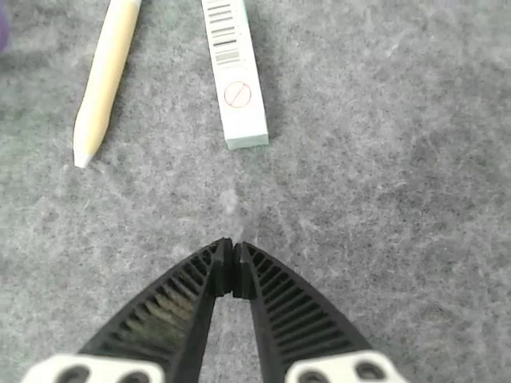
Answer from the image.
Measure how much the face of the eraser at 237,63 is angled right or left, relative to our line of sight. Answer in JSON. {"direction": "left", "degrees": 8}
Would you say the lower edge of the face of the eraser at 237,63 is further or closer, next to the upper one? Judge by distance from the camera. Closer.
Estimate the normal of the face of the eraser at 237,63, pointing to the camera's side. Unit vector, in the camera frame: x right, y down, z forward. (-0.08, -0.13, -0.99)
